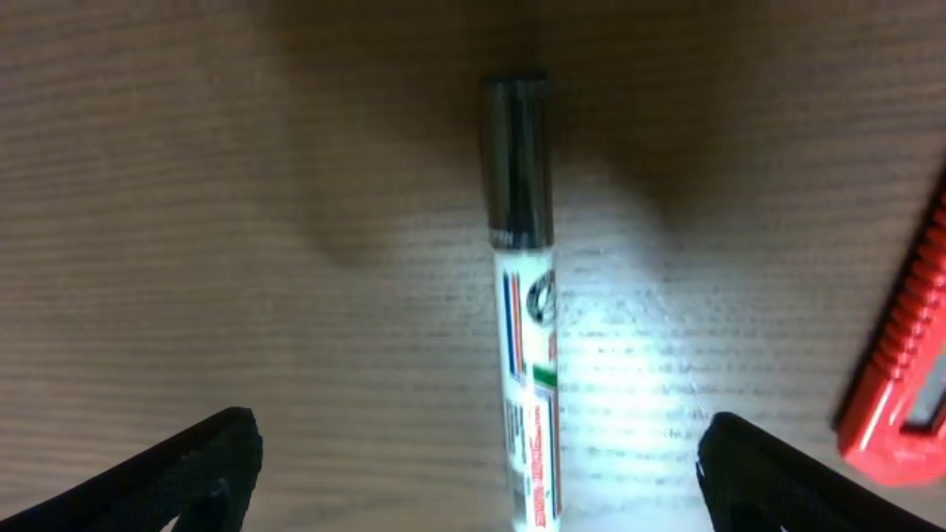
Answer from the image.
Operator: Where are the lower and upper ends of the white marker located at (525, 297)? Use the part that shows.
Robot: (538, 531) and (511, 77)
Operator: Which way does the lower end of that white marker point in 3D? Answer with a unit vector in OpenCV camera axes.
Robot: (0.09, 0.94, 0.33)
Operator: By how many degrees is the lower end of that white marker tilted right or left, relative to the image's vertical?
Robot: right by 3 deg
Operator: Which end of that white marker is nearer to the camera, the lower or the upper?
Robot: upper
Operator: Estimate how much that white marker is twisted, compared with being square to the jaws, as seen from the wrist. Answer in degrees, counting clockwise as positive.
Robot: -6
